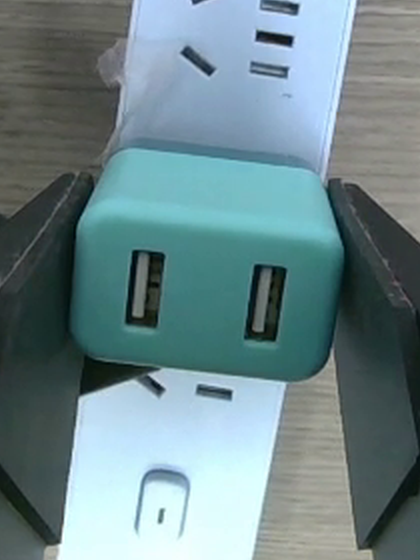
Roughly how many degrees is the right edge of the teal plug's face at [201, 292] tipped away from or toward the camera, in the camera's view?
3° toward
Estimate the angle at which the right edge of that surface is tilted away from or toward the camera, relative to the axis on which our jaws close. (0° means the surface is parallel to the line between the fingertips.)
1° toward
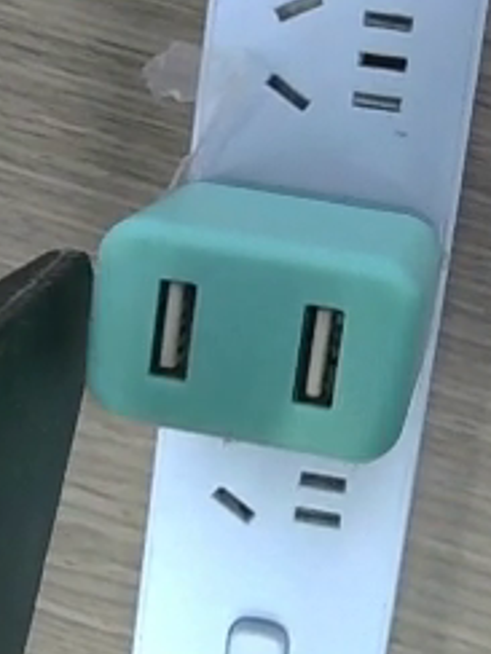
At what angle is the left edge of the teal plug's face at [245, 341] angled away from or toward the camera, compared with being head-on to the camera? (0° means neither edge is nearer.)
12° away
